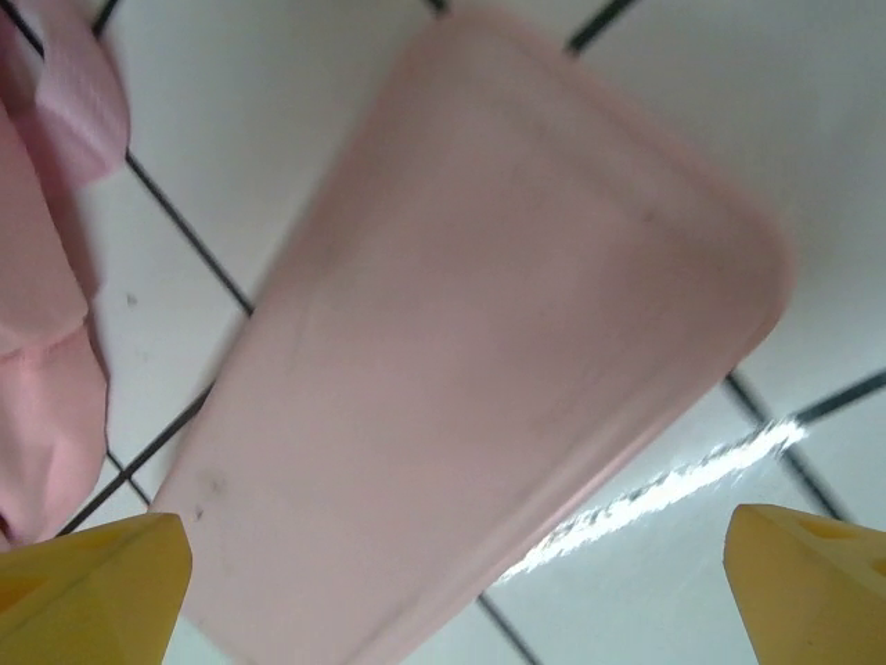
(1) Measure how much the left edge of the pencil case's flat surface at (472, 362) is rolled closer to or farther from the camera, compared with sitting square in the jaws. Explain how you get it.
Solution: Normal (right, down, forward): [-0.32, 0.27, -0.91]
Line between the fingertips: [1.00, -0.02, -0.01]
Result: 18 degrees farther
